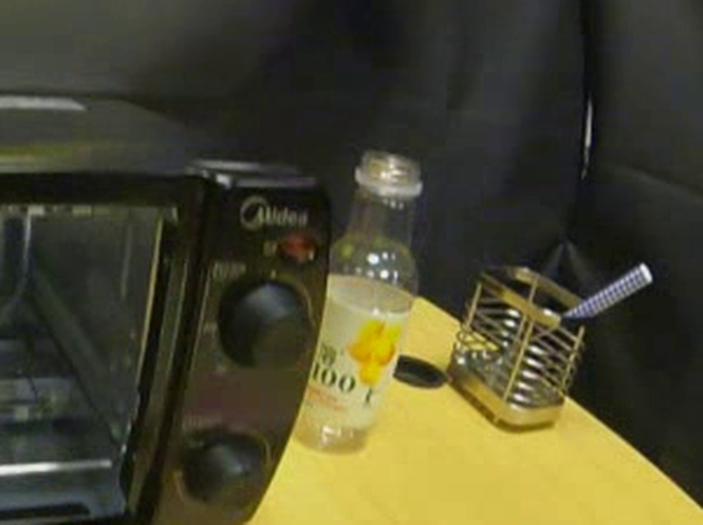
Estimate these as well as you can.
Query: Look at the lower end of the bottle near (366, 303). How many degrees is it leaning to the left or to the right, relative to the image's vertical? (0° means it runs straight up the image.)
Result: Left by 12°.
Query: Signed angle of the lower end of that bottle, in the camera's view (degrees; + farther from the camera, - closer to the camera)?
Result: 8
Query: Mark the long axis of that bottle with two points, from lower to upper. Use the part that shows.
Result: (327, 450) and (389, 152)
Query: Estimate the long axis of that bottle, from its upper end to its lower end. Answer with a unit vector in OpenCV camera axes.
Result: x=-0.18, y=0.98, z=0.08
